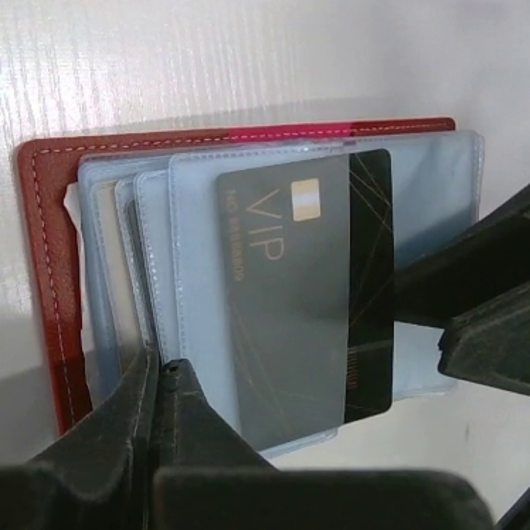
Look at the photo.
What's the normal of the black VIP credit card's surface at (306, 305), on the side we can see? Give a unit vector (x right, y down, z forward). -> [0.50, 0.17, -0.85]
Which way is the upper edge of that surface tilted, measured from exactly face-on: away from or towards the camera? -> towards
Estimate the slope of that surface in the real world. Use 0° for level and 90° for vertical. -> 16°
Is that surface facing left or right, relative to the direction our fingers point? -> right
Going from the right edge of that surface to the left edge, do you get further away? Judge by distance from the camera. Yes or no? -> no
